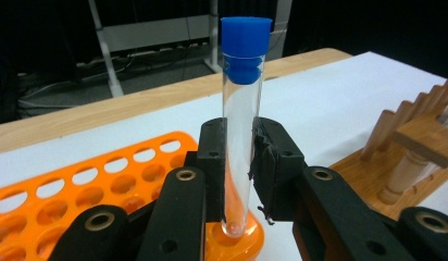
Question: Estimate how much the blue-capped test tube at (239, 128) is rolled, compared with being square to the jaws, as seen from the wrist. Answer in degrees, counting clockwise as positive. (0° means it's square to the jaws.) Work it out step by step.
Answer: Ends: lower (233, 236); upper (245, 17)
Axis, upper to lower (right, down, forward): (-0.01, 0.85, 0.53)
Fingers: (-0.03, -0.30, 0.95)
Result: 0

